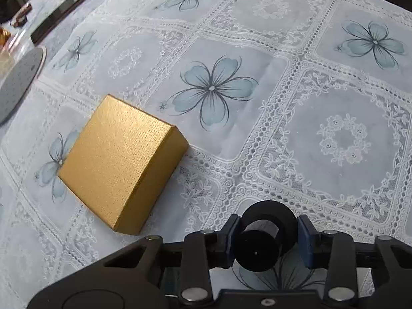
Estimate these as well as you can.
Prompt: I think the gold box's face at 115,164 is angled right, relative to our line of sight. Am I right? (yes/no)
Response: no

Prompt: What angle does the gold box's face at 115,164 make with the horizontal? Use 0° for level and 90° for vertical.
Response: 0 deg

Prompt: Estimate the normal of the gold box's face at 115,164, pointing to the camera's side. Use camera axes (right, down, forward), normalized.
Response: [-0.25, -0.36, -0.90]

